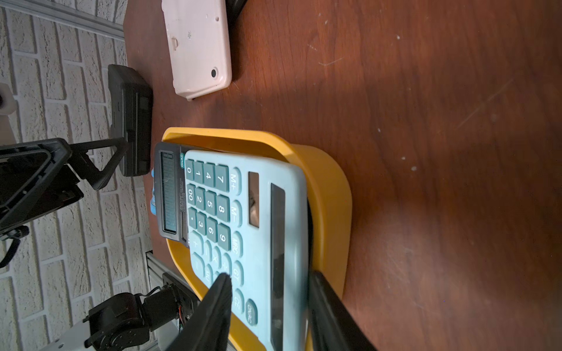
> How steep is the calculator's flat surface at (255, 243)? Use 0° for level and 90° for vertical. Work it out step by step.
Normal (right, down, forward): [-0.69, 0.04, -0.73]
Up: [-0.67, 0.10, -0.74]
Result: 4 degrees
